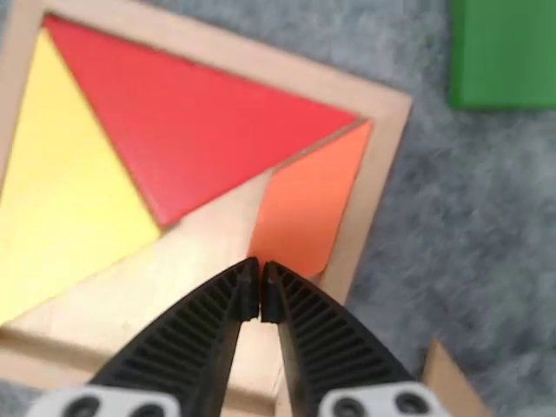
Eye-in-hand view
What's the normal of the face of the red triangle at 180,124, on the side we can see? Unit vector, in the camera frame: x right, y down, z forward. x=0.01, y=0.12, z=-0.99
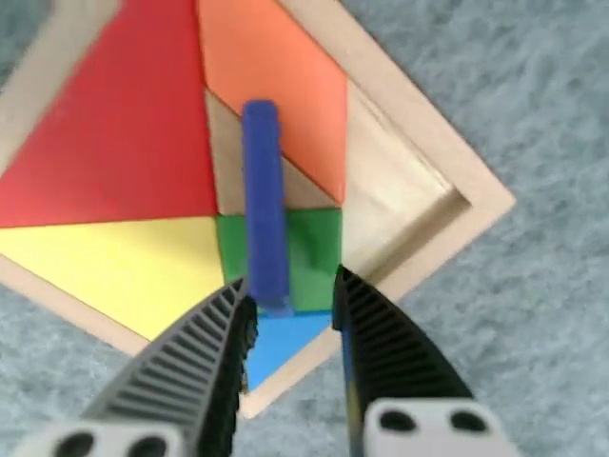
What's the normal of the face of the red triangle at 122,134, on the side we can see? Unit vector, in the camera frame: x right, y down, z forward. x=0.04, y=0.45, z=-0.89
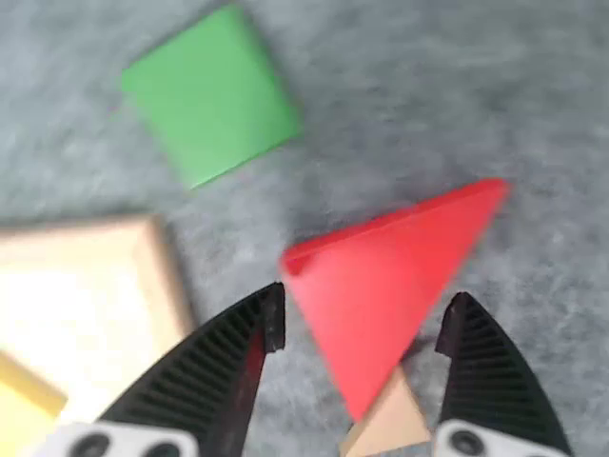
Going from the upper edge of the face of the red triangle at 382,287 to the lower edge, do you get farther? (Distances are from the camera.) Yep.
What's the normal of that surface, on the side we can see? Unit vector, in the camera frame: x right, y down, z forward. x=-0.06, y=0.37, z=-0.93
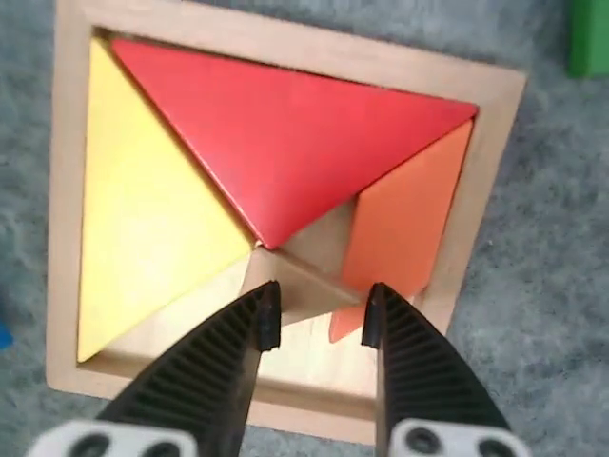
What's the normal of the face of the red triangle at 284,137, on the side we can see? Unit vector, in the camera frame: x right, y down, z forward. x=-0.05, y=0.26, z=-0.97
